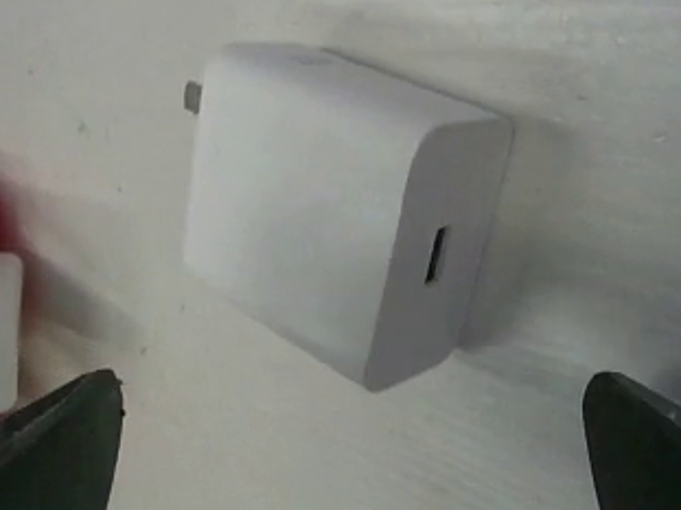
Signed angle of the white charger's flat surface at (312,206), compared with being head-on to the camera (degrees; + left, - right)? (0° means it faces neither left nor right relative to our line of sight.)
45
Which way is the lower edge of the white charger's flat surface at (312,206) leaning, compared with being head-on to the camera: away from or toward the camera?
away
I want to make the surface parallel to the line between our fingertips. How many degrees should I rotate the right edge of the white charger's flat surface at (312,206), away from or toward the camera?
turn it away from the camera by 41 deg
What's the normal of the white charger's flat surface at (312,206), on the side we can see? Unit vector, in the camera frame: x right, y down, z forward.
[-0.68, 0.16, -0.72]
